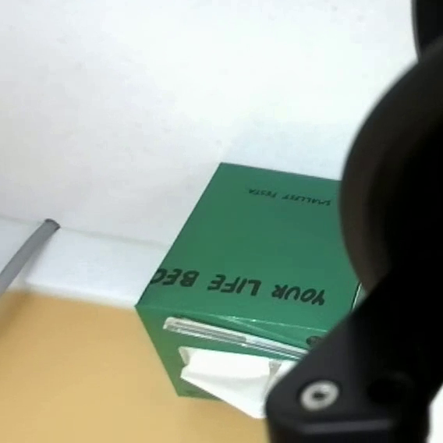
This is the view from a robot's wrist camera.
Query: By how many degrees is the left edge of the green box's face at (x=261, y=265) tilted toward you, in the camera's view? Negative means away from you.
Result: -9
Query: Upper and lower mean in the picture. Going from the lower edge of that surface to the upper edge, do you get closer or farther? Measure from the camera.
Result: Farther
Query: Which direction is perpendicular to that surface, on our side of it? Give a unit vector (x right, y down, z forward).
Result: x=-0.16, y=-0.65, z=-0.74
